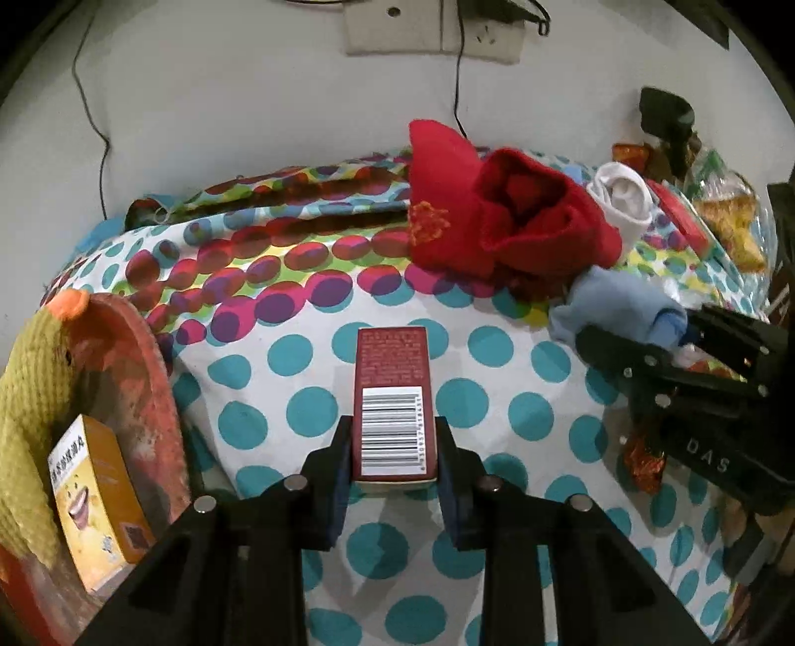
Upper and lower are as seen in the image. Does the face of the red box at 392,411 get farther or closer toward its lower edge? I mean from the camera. Closer.
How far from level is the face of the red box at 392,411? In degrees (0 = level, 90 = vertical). 1°.
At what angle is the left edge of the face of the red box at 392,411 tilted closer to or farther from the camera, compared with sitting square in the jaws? Farther from the camera by 2°.
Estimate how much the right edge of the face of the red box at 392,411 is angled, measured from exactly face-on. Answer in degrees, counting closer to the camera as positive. 2
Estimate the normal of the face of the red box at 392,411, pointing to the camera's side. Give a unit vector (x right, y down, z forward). (-0.01, -0.58, -0.82)
